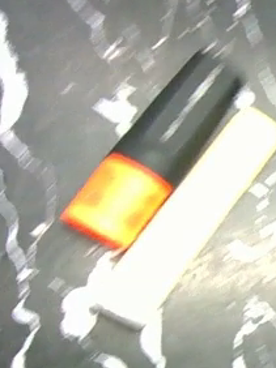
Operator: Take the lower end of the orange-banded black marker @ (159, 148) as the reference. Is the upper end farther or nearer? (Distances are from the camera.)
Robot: farther
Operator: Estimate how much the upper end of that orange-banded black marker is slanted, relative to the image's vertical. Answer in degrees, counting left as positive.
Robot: -37
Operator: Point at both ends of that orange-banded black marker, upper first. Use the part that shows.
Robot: (224, 63) and (93, 237)
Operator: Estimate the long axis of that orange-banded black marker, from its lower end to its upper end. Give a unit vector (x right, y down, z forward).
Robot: x=0.53, y=-0.79, z=0.31
